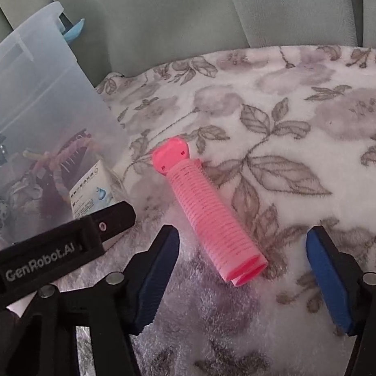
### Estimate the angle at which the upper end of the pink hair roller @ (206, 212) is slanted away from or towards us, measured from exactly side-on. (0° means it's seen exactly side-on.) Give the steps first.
Ends: upper (164, 141); lower (251, 280)
Axis, lower to upper (right, down, forward): x=-0.35, y=-0.61, z=0.71
Result: away from us by 44°

